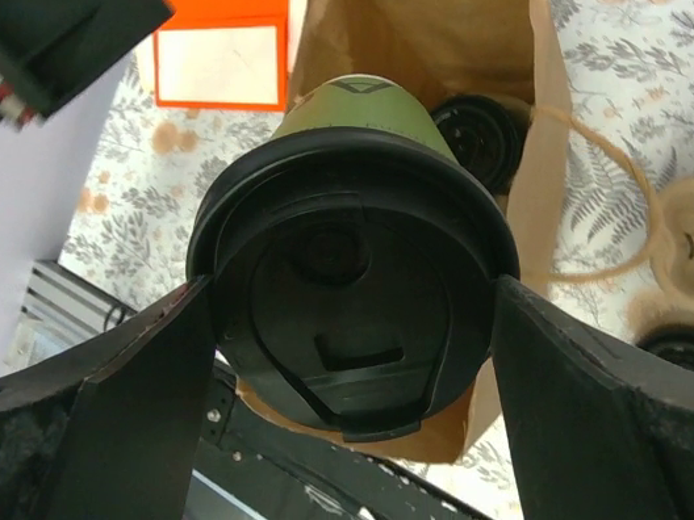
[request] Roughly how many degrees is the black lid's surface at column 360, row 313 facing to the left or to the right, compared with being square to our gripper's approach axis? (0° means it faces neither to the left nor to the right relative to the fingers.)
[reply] to the left by 1 degree
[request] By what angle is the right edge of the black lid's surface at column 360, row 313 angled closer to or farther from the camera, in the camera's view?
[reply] closer to the camera by 1 degree
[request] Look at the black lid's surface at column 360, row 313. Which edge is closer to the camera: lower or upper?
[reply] the upper edge
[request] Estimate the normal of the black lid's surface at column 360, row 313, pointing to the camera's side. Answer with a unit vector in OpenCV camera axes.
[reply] x=-0.04, y=0.53, z=-0.85
